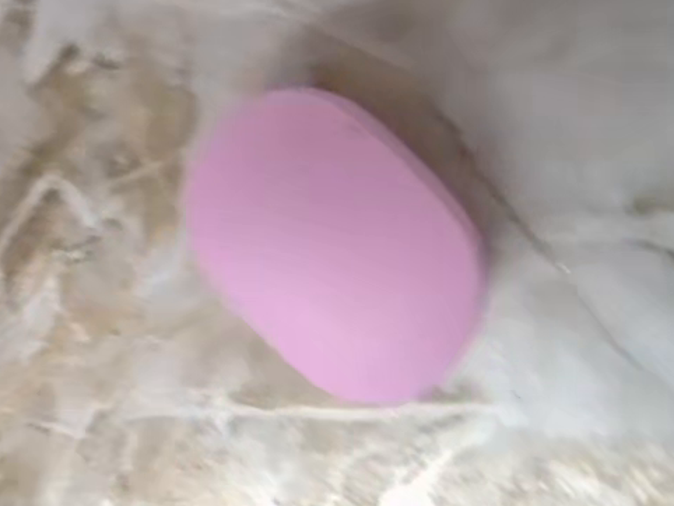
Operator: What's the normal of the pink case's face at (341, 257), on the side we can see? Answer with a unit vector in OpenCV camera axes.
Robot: x=-0.22, y=0.17, z=-0.96
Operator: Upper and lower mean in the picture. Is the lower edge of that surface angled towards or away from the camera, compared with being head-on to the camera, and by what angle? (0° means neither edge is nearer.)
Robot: away from the camera by 10 deg
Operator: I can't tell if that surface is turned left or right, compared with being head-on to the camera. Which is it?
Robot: left
